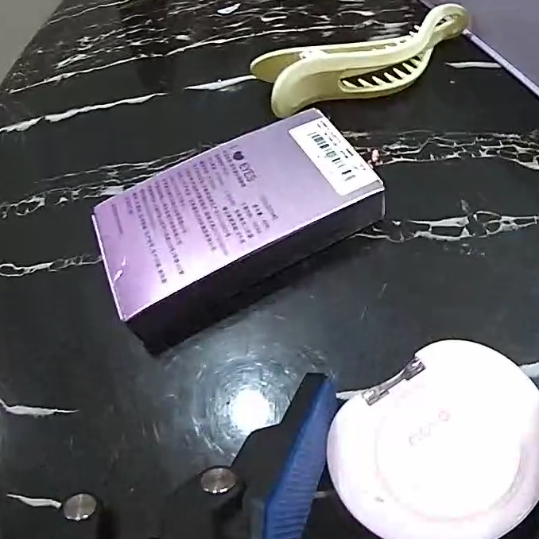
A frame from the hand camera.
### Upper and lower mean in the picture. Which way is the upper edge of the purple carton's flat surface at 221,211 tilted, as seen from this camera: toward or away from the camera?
Away from the camera.

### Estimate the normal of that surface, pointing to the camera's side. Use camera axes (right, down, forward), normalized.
(-0.18, -0.53, -0.83)

